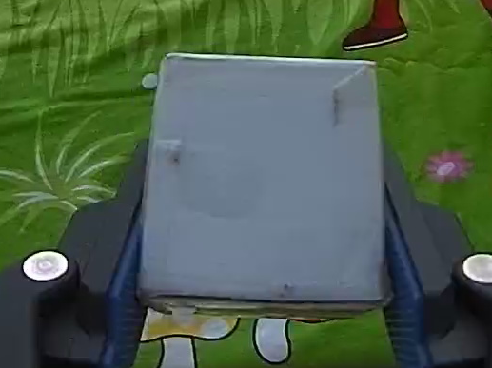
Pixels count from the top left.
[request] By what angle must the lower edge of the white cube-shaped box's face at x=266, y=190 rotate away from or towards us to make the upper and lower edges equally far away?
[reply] turn it away from us by 14°
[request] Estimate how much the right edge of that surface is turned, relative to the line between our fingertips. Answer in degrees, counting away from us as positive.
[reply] 0
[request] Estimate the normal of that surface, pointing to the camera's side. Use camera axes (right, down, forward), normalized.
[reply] [-0.02, -0.25, -0.97]
